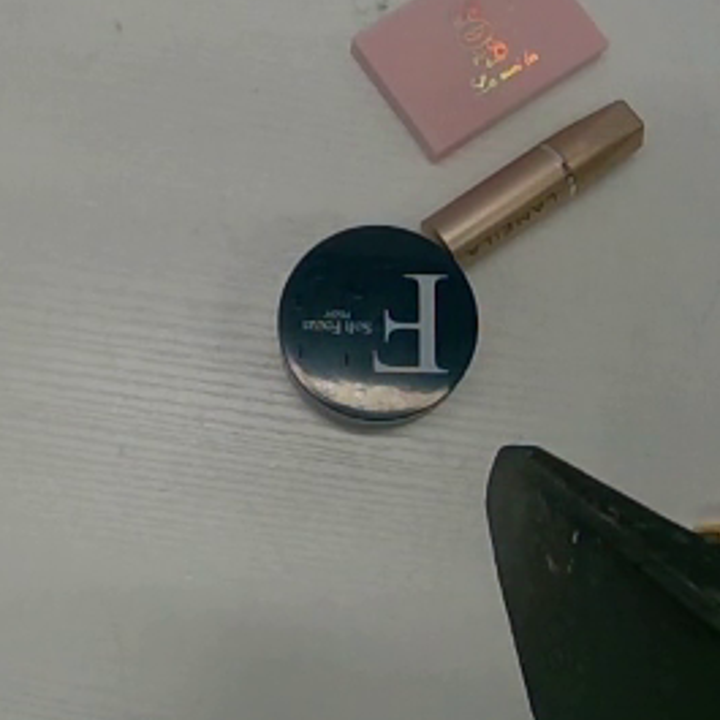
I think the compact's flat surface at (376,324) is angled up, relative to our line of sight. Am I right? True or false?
true

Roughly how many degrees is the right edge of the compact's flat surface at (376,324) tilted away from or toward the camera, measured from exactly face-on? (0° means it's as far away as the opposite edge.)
away from the camera by 5 degrees

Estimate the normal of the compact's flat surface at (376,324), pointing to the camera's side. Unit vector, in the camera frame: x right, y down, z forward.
x=0.07, y=-0.14, z=-0.99

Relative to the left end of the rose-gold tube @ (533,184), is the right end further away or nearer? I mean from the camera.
further away

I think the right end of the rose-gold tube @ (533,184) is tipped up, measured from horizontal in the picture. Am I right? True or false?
true

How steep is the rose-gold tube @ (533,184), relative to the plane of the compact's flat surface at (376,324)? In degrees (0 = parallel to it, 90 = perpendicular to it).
0 degrees

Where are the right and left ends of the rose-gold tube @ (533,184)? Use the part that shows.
(637,115) and (436,250)

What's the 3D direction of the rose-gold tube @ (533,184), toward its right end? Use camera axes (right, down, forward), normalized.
x=0.82, y=-0.56, z=0.13

